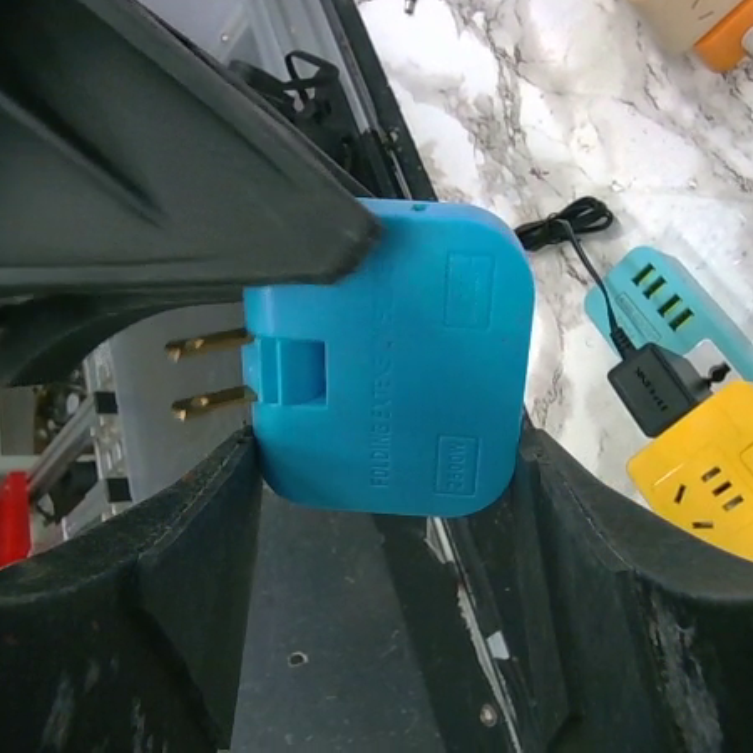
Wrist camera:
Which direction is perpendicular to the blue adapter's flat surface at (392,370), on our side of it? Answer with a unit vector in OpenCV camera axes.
(-0.13, 0.37, -0.92)

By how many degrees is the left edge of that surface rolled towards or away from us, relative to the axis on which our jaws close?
3 degrees away from us.

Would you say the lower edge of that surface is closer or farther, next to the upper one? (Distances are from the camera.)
Farther.

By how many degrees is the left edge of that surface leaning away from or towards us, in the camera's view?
7 degrees away from us.

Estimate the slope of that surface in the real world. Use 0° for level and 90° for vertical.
46 degrees.

